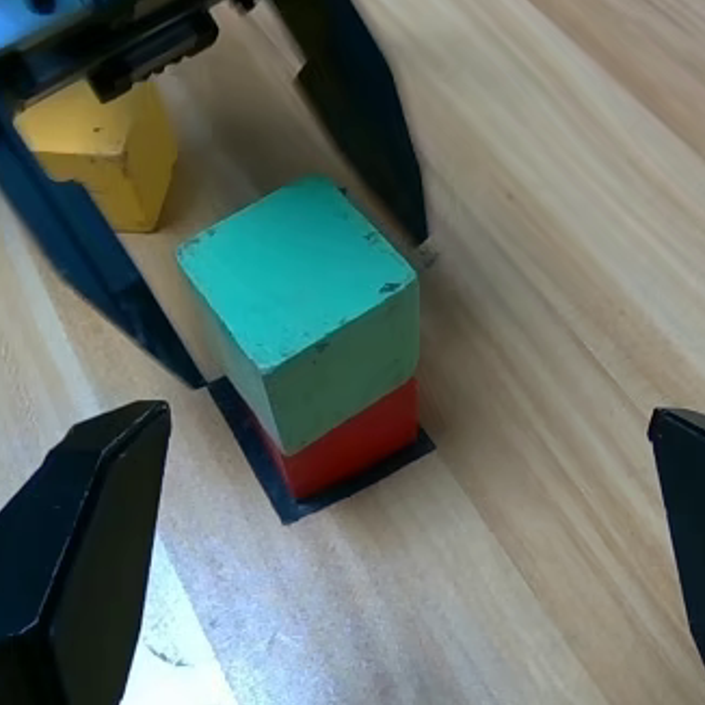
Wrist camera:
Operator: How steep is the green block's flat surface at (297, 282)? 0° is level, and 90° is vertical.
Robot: 1°
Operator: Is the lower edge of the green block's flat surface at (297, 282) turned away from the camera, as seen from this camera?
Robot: no
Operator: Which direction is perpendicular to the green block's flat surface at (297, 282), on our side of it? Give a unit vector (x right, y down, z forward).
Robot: x=-0.06, y=-0.55, z=-0.83
